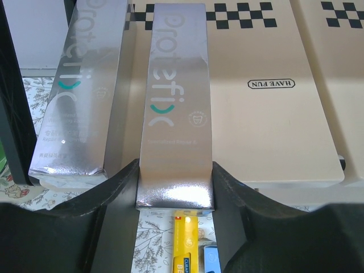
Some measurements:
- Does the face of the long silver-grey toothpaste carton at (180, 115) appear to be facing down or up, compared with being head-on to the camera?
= up
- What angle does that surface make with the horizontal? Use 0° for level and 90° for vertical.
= 2°
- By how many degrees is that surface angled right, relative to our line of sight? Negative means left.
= -1
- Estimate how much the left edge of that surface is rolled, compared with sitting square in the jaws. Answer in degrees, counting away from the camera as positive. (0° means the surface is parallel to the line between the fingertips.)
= 1
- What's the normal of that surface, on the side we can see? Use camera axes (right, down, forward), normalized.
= (-0.01, -0.43, -0.90)
